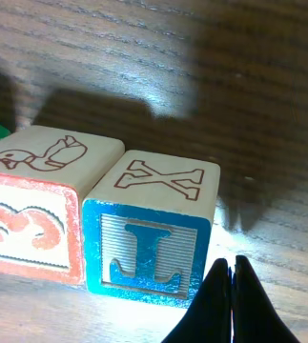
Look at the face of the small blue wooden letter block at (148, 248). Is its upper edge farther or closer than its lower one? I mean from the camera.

closer

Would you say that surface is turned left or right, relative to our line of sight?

left

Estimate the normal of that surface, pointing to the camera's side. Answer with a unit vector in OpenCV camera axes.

[-0.22, 0.39, -0.89]

